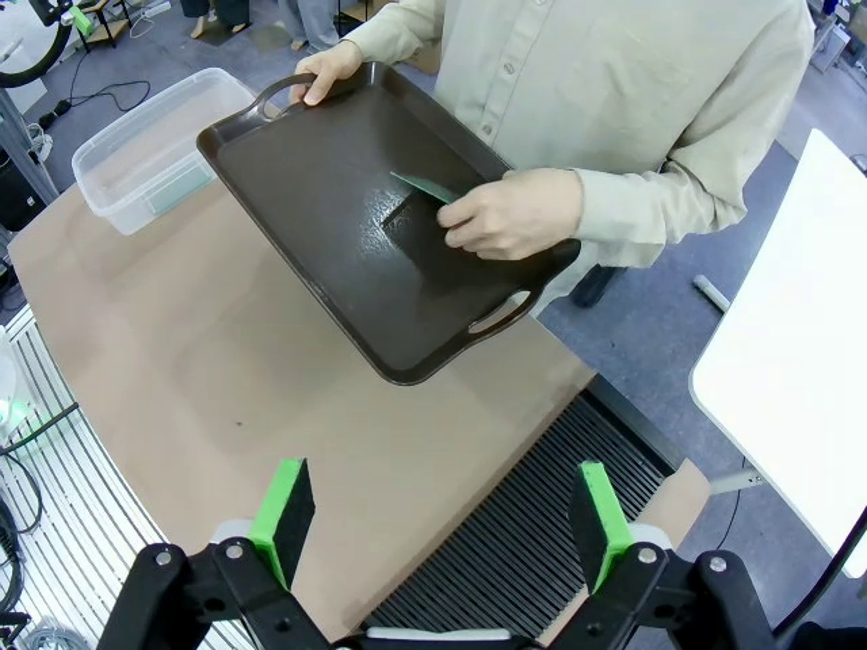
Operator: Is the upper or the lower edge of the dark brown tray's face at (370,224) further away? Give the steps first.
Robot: Normal (right, down, forward): (0.17, -0.37, -0.91)
Result: The upper edge
